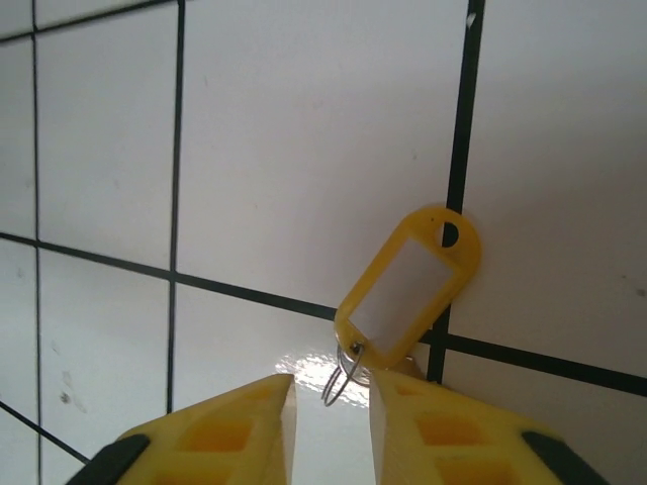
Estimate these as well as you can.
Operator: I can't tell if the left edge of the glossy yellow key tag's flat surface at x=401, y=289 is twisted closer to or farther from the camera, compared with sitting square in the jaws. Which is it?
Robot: Farther
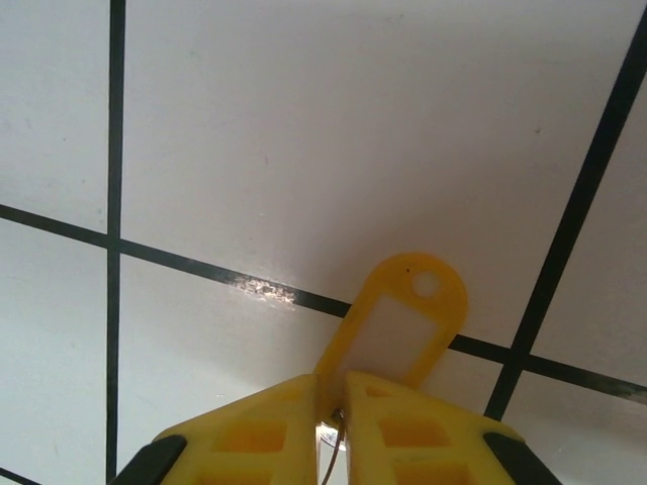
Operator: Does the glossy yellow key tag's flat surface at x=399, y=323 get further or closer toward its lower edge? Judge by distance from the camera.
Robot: Further
